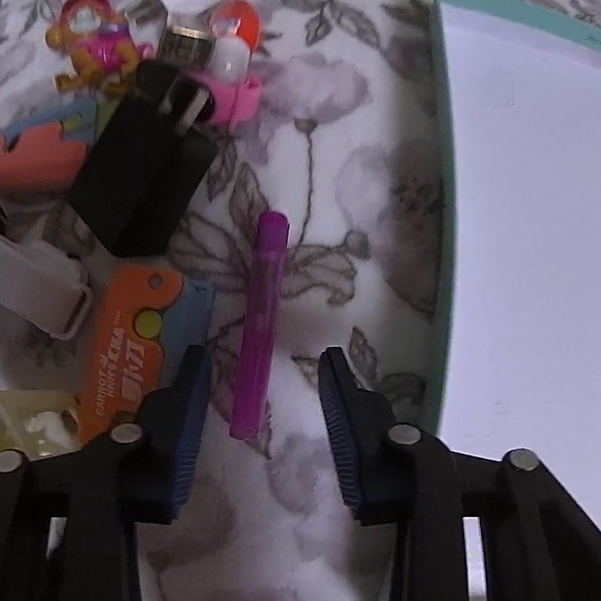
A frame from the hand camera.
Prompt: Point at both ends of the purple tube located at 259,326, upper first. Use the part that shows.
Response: 276,211 and 242,440

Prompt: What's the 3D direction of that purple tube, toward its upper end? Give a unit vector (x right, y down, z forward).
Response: x=0.12, y=-0.98, z=0.14

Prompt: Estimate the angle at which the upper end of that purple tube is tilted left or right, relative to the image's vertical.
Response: right by 8°

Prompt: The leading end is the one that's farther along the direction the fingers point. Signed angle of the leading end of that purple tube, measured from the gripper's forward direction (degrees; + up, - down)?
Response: 61

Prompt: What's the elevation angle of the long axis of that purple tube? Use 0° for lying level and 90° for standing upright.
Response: 2°

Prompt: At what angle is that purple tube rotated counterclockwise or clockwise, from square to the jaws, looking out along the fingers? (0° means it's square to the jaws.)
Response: clockwise by 9°

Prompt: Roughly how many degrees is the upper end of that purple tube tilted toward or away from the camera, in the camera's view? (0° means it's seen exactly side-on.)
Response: away from the camera by 4°

